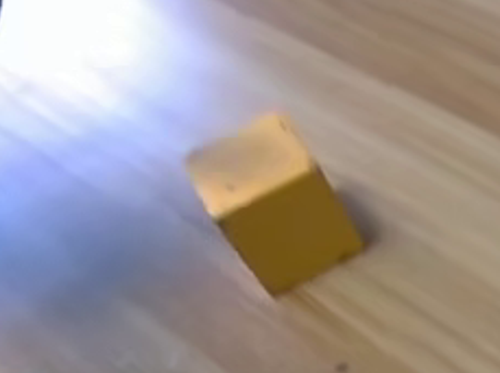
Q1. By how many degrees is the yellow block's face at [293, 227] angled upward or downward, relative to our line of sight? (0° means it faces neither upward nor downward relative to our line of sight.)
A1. down by 29 deg

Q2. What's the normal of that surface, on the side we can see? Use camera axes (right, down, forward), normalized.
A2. [0.28, 0.43, -0.86]

